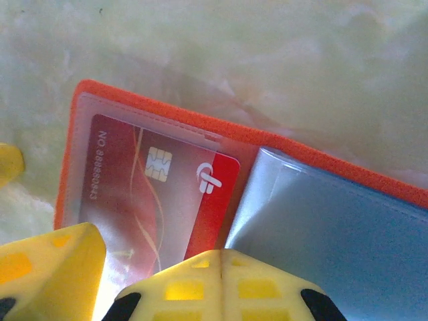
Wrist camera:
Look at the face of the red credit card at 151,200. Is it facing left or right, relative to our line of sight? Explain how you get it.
Normal (right, down, forward): x=-0.21, y=0.25, z=-0.95
Result: Left.
